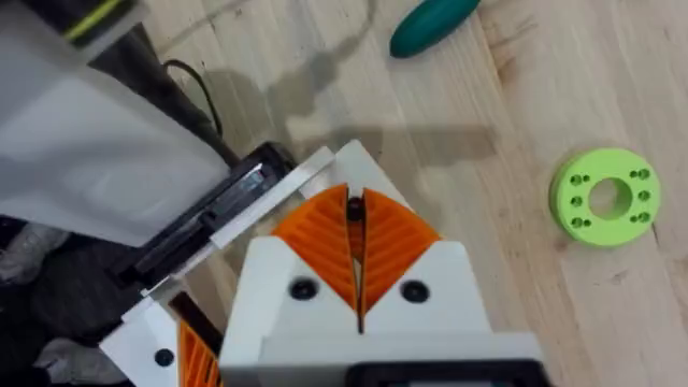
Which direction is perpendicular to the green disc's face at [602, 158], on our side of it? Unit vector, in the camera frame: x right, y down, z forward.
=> x=-0.05, y=0.12, z=-0.99
